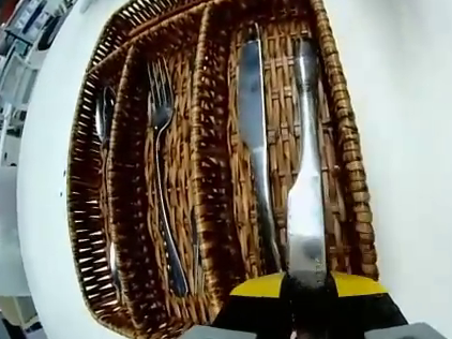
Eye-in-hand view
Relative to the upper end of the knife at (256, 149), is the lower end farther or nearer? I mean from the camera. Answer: Nearer
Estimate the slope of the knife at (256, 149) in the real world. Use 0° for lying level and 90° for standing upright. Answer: 0°
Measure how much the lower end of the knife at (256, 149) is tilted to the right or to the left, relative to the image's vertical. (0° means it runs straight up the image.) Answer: 7° right
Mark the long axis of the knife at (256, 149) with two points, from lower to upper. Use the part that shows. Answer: (275, 271) and (247, 27)
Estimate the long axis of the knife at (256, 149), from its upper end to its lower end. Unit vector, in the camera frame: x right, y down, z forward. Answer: (0.10, 0.98, -0.19)
